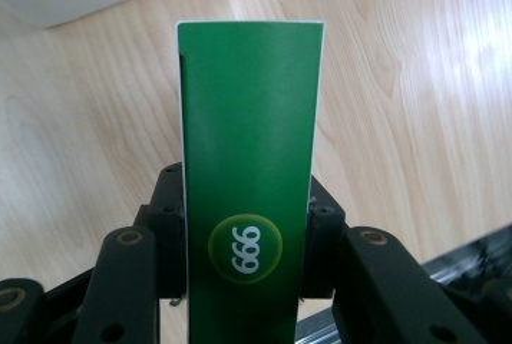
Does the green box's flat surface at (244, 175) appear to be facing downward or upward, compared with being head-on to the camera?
Down
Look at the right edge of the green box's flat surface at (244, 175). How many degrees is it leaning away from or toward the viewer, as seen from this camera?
5 degrees away
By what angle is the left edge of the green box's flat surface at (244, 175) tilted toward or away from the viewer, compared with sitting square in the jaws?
2 degrees away
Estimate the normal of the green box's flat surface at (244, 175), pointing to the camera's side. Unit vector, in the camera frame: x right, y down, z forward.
x=0.12, y=0.28, z=-0.95
